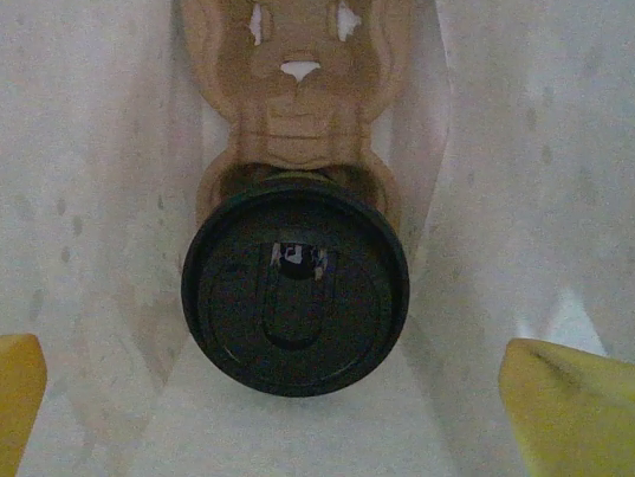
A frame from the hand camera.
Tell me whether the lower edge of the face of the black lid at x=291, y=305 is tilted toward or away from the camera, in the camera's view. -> Away from the camera
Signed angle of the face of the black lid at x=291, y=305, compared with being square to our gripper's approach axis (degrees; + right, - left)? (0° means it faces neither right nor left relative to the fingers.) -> -6
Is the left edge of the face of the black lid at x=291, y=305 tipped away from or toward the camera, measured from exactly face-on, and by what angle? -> Away from the camera by 4°
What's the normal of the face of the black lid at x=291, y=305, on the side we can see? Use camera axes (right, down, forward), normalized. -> (0.00, 0.31, -0.95)
